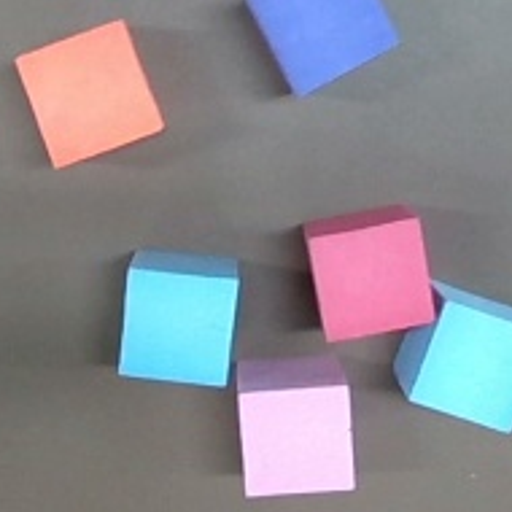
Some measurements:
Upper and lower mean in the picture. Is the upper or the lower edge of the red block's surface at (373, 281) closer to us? Upper
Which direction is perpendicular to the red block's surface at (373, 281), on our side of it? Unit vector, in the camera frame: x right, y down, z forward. (-0.03, 0.19, -0.98)
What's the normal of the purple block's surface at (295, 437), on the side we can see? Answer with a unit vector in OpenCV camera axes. (0.01, 0.18, -0.98)
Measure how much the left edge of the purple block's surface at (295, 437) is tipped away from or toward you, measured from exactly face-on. Toward by 3°
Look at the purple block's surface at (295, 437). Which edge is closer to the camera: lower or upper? Upper
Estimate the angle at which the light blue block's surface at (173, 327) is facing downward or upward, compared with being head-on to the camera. Down by 14°
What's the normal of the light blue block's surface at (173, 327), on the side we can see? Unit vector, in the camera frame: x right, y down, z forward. (0.01, 0.18, -0.98)
